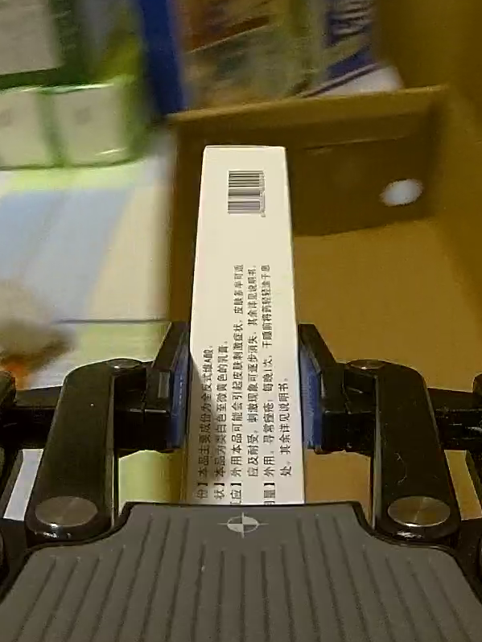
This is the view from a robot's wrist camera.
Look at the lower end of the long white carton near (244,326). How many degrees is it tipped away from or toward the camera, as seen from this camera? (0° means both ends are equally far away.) 35° toward.
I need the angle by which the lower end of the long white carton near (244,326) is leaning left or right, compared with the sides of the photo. 0°.
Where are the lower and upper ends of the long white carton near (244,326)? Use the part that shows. (245,504) and (242,146)
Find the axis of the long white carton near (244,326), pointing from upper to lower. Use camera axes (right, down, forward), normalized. x=0.00, y=0.84, z=-0.54
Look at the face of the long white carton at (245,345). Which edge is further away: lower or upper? Upper.
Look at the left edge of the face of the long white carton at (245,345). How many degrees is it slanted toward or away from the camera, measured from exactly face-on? 1° away.
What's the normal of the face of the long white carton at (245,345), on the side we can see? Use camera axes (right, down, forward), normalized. x=-0.02, y=-0.54, z=-0.84
